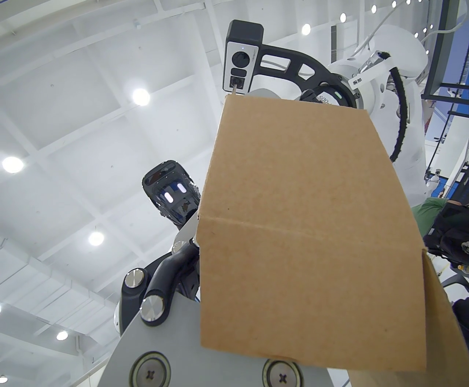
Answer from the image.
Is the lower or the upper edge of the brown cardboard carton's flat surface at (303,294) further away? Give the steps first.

Normal (right, down, forward): (0.01, 0.08, -1.00)
Result: lower

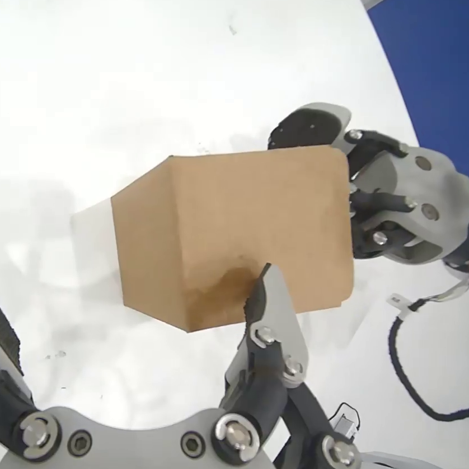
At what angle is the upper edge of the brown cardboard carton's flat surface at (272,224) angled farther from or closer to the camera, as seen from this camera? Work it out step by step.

Normal (right, down, forward): (0.56, -0.03, -0.83)
Result: 4° farther

